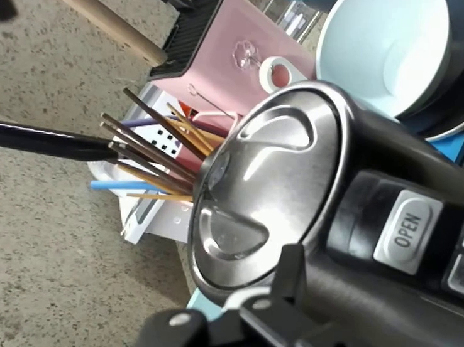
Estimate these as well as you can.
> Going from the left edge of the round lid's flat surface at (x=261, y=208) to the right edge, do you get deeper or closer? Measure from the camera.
Closer.
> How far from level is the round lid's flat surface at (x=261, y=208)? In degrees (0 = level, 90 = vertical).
4 degrees.
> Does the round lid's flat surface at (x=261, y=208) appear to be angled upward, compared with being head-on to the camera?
Yes.
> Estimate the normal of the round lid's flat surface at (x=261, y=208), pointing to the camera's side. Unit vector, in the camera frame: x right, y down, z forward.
x=-0.77, y=-0.38, z=-0.50
